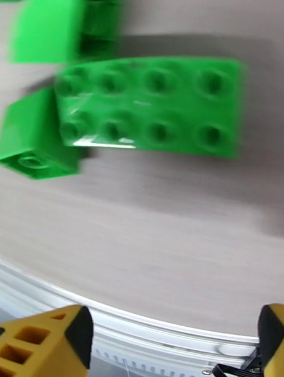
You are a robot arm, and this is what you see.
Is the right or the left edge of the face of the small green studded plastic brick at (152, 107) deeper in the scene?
left

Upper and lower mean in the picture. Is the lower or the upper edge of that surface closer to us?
upper

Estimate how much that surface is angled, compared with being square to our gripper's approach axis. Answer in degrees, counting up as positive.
-2

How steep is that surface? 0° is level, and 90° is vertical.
1 degree

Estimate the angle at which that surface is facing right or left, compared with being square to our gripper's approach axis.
11 degrees left

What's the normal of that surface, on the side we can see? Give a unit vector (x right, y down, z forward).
[-0.31, 0.47, -0.82]

